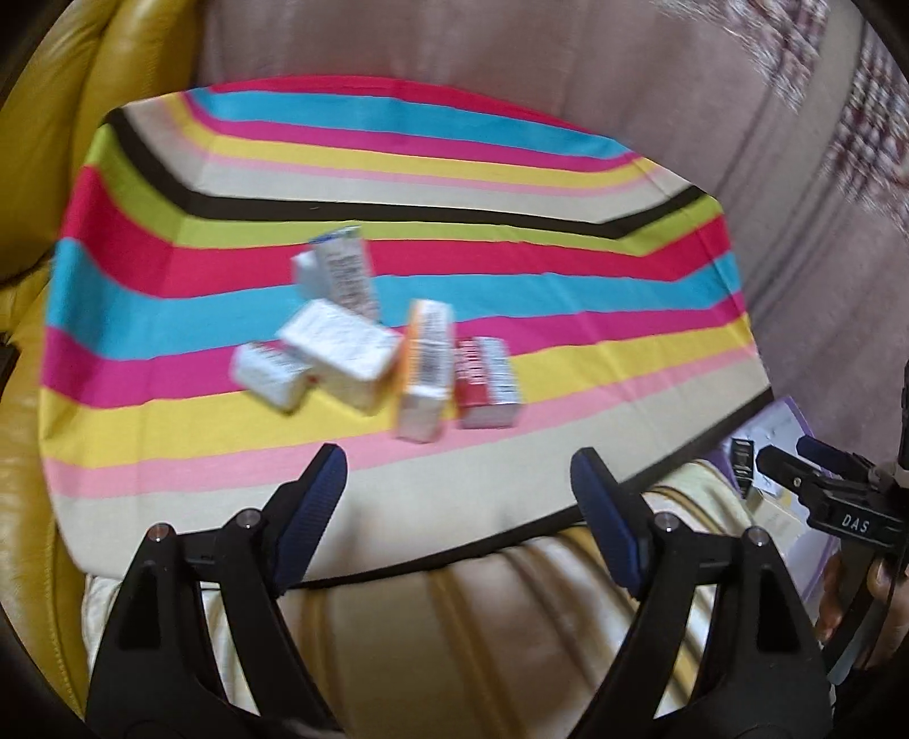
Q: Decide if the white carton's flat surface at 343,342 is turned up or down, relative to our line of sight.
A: up
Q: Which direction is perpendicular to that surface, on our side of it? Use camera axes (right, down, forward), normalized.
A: (0.22, -0.60, -0.77)
